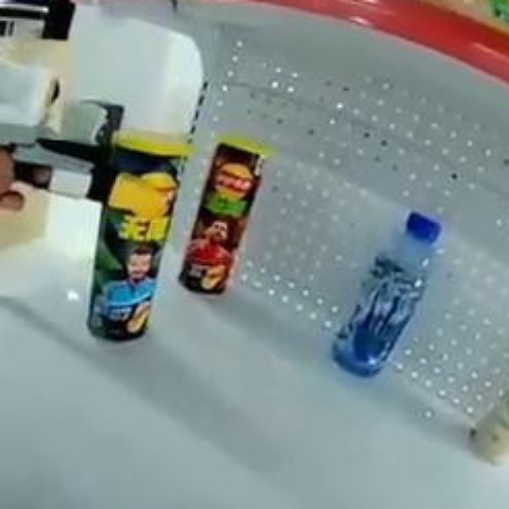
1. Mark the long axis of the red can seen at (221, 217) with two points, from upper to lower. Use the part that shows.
(243, 142) and (200, 293)
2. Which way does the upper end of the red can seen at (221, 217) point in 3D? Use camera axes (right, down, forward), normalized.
[0.29, -0.89, -0.34]
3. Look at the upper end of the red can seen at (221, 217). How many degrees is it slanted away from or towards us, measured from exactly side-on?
17 degrees towards.
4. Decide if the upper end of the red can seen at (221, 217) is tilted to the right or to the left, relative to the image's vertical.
Right.
